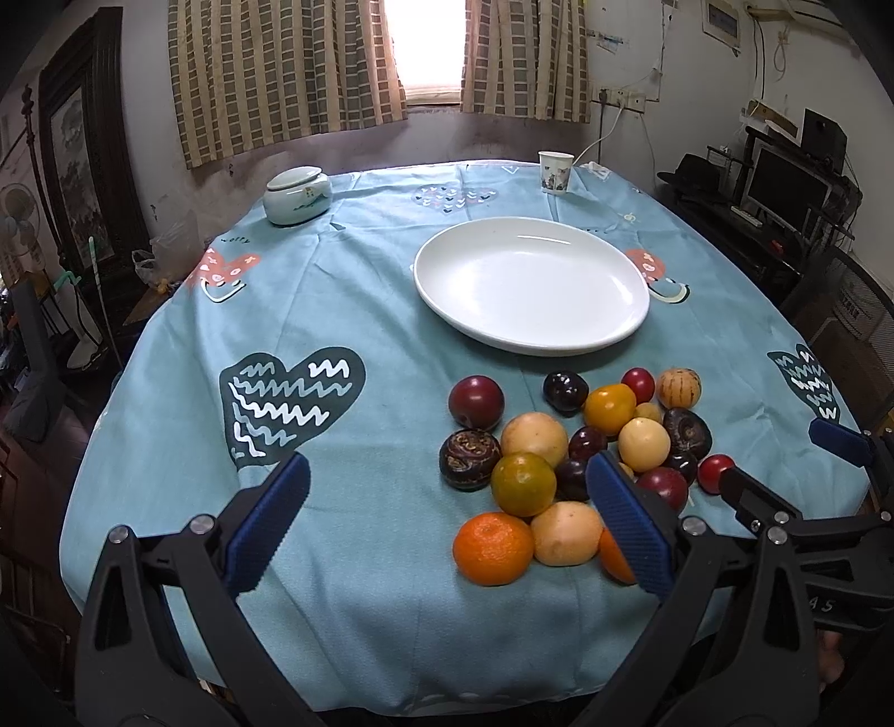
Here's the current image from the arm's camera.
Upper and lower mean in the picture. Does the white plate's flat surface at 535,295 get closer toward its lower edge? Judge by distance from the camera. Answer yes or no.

yes

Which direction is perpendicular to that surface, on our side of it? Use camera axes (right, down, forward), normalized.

(-0.02, -0.67, -0.74)

